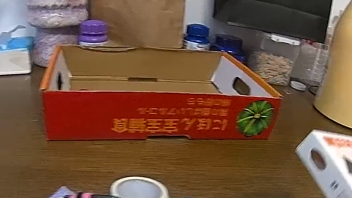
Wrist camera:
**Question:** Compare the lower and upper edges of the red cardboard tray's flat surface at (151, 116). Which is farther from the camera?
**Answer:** Lower

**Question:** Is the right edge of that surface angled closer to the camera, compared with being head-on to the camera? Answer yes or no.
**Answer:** No

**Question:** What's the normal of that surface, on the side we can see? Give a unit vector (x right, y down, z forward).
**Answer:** [0.24, 0.46, -0.86]

